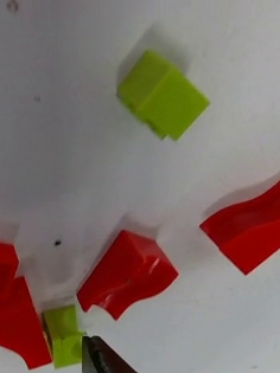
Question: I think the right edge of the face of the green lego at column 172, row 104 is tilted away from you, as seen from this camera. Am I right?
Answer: yes

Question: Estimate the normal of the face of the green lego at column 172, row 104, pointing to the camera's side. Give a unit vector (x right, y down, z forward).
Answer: x=0.25, y=0.44, z=-0.86

